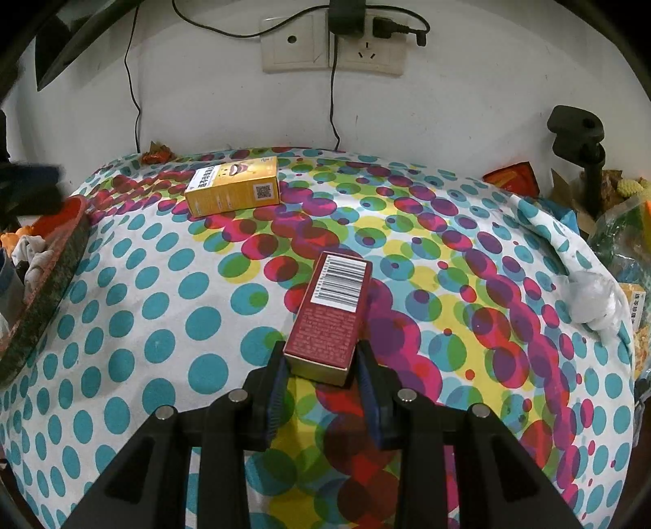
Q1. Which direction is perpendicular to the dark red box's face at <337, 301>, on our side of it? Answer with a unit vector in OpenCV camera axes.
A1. [0.03, -0.64, -0.77]

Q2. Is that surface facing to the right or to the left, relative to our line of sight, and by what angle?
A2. 5 degrees to the right

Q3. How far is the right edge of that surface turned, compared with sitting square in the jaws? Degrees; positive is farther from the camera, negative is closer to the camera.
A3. 1

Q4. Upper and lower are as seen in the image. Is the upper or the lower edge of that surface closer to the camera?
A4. the lower edge

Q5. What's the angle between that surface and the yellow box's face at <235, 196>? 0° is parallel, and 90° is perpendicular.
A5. 84 degrees

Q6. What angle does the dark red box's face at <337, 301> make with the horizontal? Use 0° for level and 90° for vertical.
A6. 4 degrees

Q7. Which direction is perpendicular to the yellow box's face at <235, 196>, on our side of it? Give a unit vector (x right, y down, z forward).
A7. [0.17, 0.70, -0.70]

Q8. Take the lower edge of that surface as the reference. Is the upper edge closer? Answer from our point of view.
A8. yes

